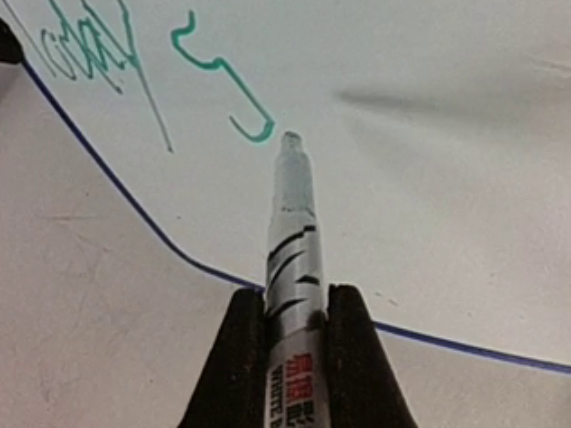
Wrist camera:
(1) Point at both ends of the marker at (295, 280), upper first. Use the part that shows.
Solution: (293, 132) and (297, 427)
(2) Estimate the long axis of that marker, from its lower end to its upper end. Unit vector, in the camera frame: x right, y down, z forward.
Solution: (0.01, -0.58, 0.82)
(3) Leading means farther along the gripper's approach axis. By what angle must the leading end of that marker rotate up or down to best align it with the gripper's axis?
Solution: Turn it up by 11°.
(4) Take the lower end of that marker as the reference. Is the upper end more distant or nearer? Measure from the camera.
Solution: More distant.
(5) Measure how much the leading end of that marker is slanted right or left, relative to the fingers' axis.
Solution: Left by 1°.
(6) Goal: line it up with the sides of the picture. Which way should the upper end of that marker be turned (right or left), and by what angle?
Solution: Turn it right by 1°.
